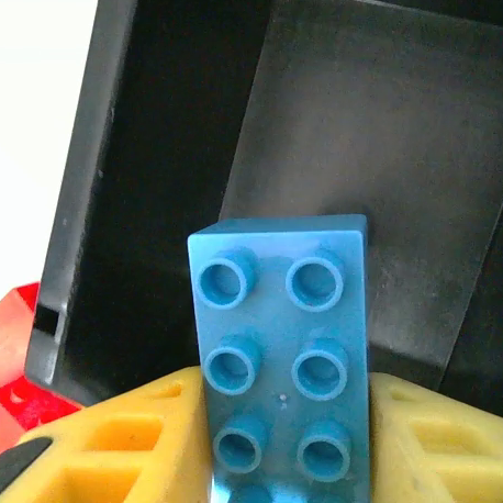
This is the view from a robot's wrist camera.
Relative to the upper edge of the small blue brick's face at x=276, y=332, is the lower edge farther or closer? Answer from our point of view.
farther
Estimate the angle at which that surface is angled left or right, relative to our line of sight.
left by 12 degrees
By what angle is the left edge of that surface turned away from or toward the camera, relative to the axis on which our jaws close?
away by 9 degrees
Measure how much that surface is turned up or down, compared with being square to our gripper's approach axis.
up by 18 degrees
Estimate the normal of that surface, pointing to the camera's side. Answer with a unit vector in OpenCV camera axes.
x=-0.25, y=0.18, z=-0.95
